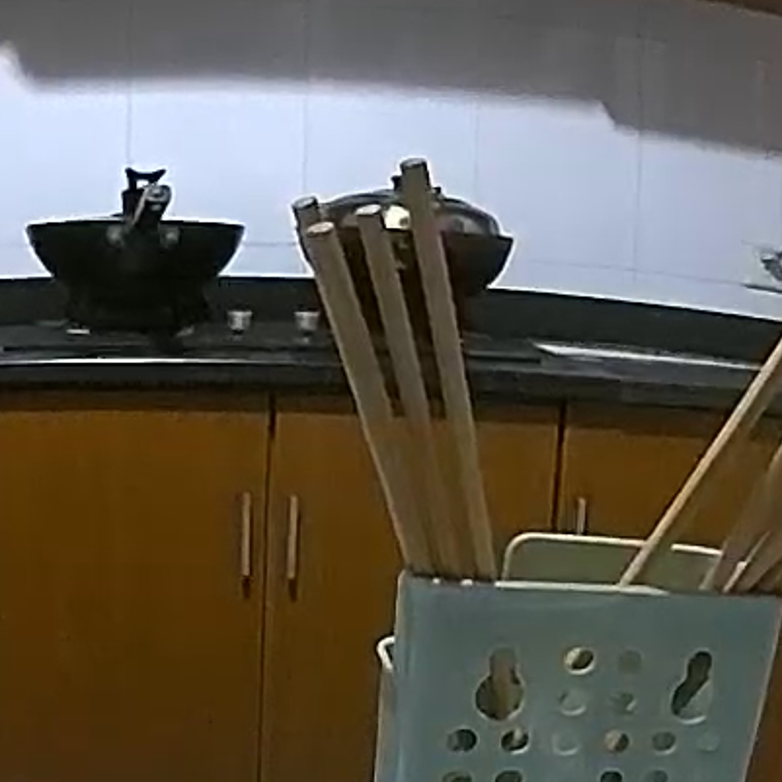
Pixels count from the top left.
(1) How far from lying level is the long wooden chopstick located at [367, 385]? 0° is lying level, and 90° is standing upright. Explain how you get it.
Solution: Ends: upper [306, 197]; lower [424, 575]
Axis, lower to upper (right, down, forward): x=-0.24, y=-0.84, z=-0.50
Up: x=0.06, y=-1.00, z=-0.08
Result: 59°
